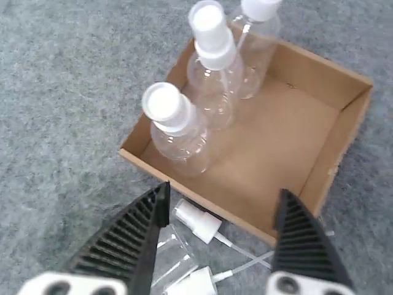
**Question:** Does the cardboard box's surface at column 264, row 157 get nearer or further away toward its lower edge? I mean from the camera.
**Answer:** nearer

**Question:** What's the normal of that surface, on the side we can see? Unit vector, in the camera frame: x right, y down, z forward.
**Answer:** x=-0.06, y=-0.29, z=-0.96

